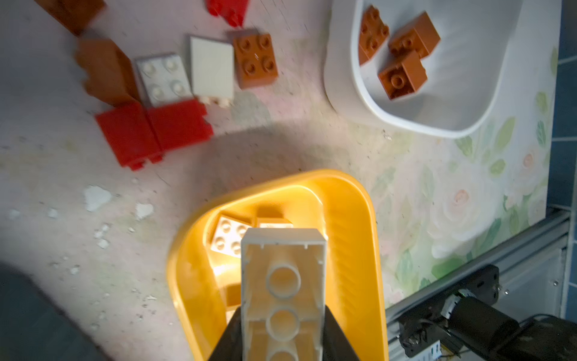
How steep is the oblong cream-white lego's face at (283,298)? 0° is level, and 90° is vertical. 15 degrees.
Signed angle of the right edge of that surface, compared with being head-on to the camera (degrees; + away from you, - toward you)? 4
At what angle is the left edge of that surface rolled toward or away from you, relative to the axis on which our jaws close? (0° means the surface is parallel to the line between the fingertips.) 2 degrees toward me.
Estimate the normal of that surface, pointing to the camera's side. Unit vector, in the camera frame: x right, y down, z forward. [0.09, 0.00, -1.00]
